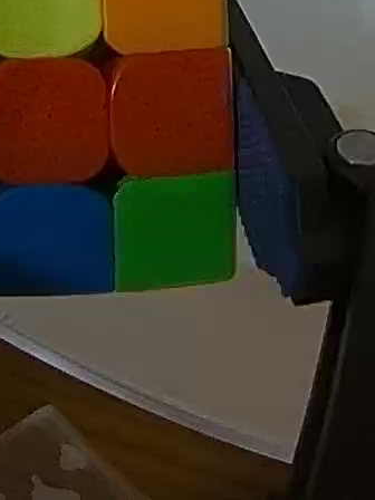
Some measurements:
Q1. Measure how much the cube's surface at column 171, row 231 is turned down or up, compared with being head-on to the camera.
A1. Down by 12°

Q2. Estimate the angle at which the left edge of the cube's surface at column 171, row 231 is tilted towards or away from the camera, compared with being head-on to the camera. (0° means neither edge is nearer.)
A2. Towards the camera by 7°

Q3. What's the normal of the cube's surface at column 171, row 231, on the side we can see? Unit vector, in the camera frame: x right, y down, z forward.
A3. (0.14, 0.23, -0.96)

